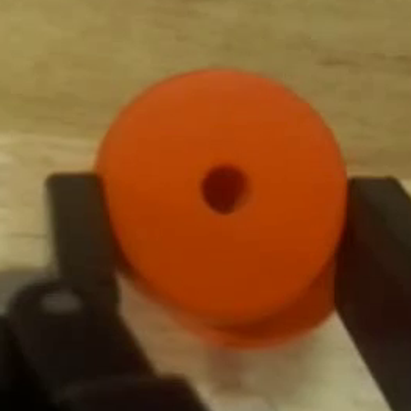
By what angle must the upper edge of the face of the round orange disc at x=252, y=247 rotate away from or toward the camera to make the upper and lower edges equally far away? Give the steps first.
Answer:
Normal (right, down, forward): [0.10, -0.09, -0.99]
Result: turn it toward the camera by 3 degrees
